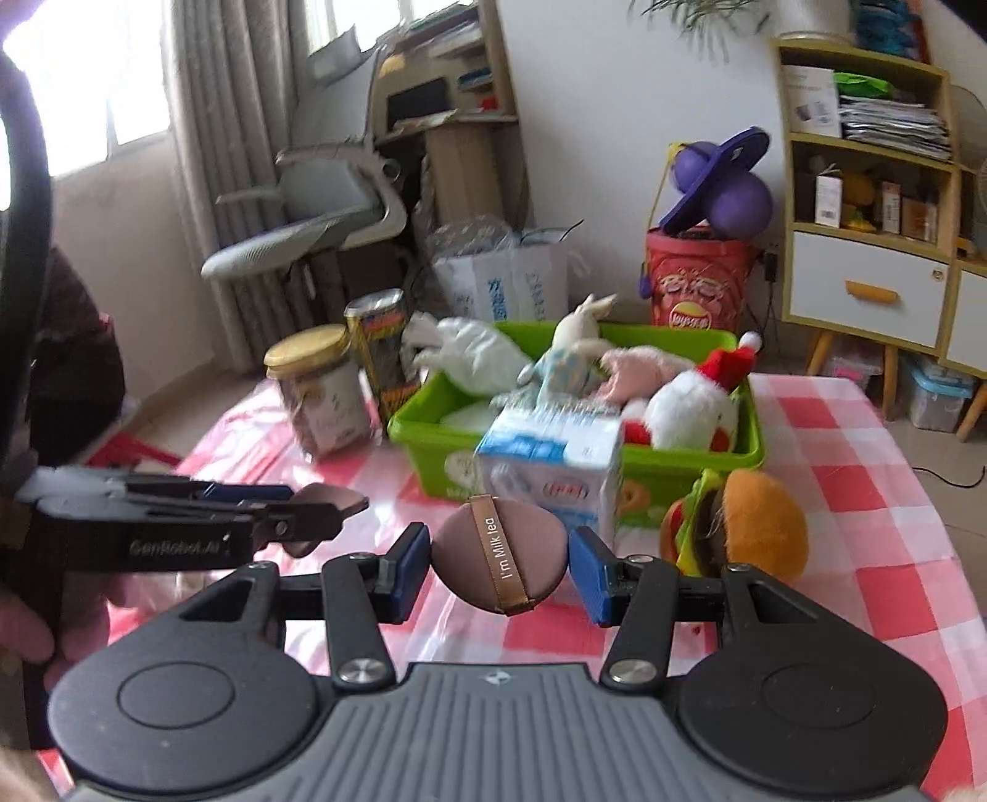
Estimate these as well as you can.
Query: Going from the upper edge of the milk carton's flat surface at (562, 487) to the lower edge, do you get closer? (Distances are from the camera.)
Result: No
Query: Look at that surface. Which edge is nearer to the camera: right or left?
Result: Right
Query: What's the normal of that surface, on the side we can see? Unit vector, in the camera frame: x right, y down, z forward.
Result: (-0.35, 0.47, -0.81)
